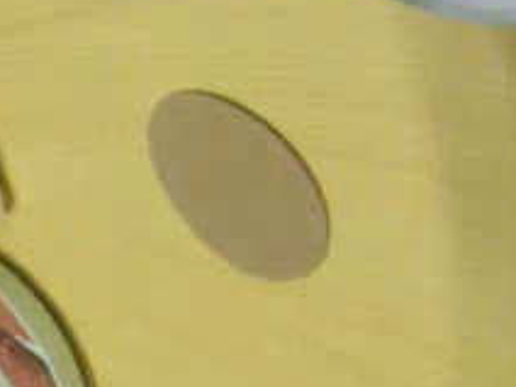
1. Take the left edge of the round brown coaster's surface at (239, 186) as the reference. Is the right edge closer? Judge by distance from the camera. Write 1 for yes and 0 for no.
1
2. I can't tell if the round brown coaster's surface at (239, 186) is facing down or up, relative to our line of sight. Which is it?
down
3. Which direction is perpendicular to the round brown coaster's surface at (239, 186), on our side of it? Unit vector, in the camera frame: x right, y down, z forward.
x=-0.69, y=0.39, z=-0.62
